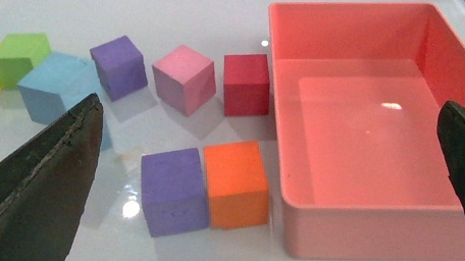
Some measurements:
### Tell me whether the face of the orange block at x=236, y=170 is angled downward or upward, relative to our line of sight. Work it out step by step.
Normal (right, down, forward): [-0.01, -0.65, -0.76]
Result: Up

